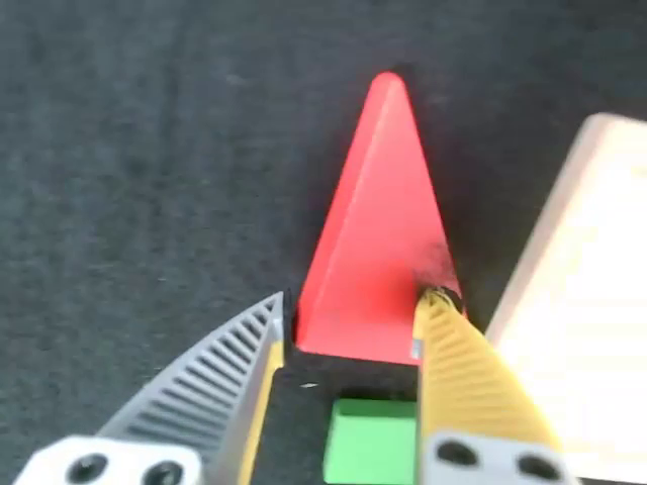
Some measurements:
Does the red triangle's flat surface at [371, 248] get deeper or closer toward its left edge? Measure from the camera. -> closer
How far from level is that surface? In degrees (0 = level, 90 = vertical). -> 10 deg
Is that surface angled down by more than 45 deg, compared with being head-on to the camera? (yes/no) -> no
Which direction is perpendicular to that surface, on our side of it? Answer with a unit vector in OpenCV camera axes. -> [0.21, 0.49, -0.84]
